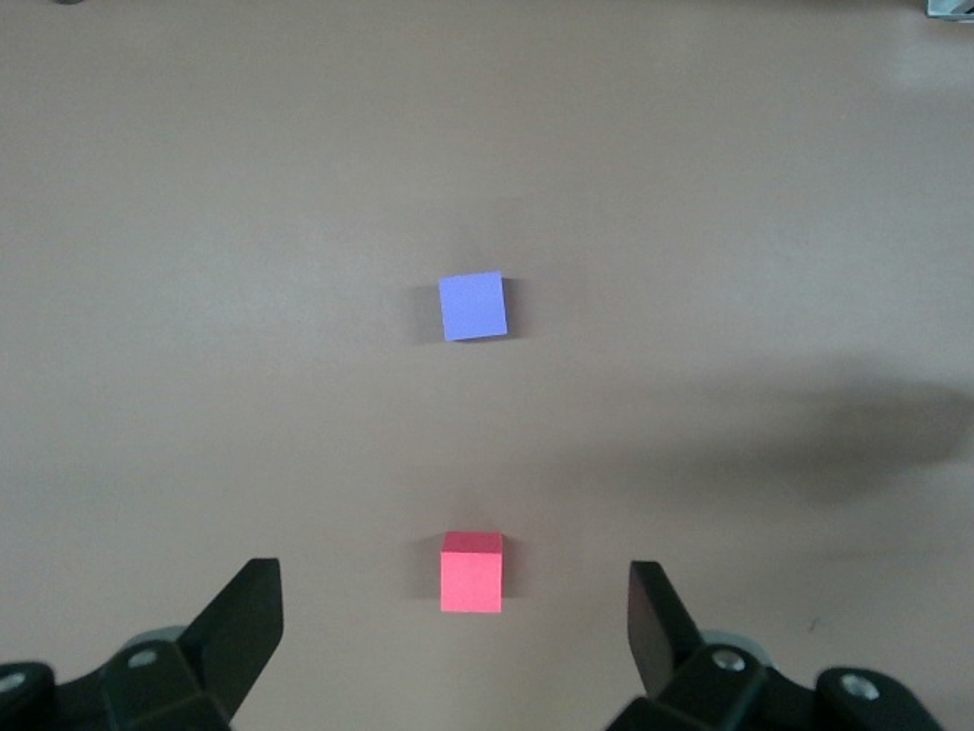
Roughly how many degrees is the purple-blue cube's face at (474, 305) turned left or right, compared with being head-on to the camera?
left by 2°
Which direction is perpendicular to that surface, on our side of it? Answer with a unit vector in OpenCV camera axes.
[-0.01, 0.08, -1.00]
